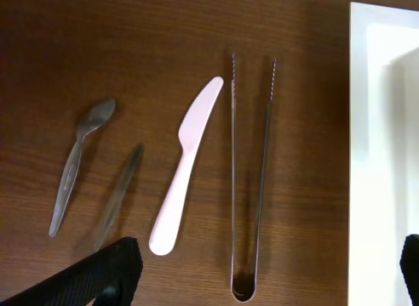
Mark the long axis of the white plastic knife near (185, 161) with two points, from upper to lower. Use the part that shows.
(209, 73) and (160, 255)
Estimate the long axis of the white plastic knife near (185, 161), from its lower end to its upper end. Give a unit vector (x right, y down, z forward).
(0.23, -0.96, 0.17)
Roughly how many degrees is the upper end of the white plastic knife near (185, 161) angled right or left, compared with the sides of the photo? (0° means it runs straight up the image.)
right by 15 deg
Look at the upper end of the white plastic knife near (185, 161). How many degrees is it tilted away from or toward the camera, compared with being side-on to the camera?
away from the camera by 8 deg
